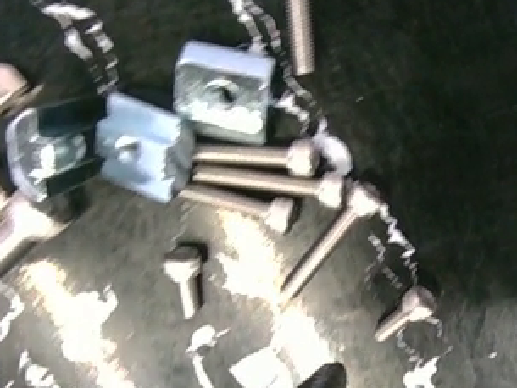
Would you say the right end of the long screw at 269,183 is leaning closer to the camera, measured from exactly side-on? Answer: yes
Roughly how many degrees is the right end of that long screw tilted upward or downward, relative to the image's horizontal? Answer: 7° downward
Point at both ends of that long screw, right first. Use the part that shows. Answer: 344,192 and 191,173
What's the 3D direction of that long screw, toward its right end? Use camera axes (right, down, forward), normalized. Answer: [0.96, 0.10, -0.28]
